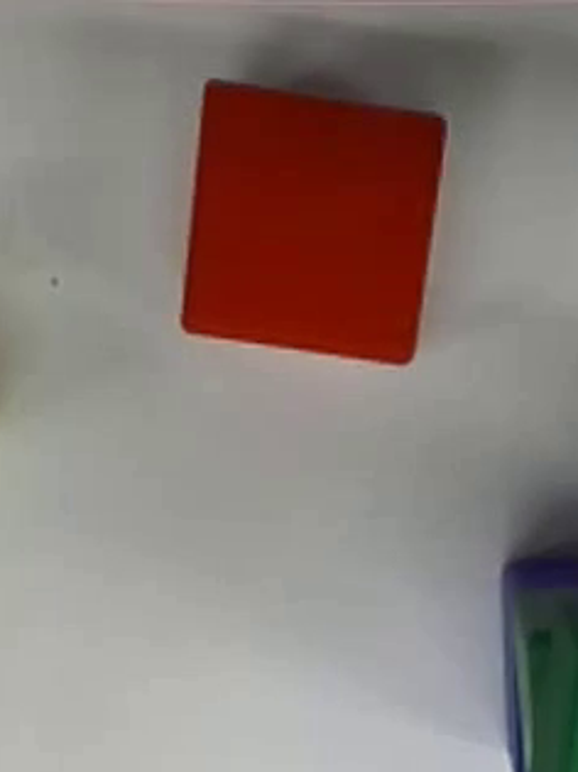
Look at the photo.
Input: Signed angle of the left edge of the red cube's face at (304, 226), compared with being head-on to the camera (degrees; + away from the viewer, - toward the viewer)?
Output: 3
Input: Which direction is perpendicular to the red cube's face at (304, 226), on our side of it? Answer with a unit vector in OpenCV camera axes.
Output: (-0.06, 0.05, -1.00)
